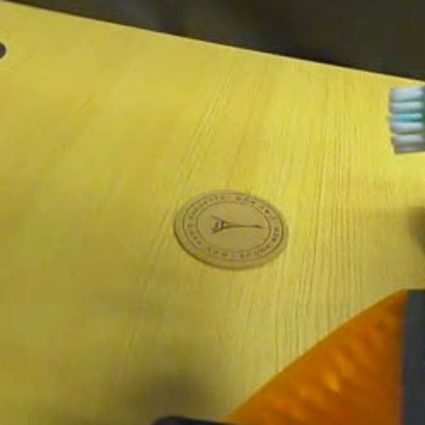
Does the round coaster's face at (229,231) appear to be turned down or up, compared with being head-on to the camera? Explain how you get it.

Normal (right, down, forward): (0.05, -0.69, -0.72)
Result: up

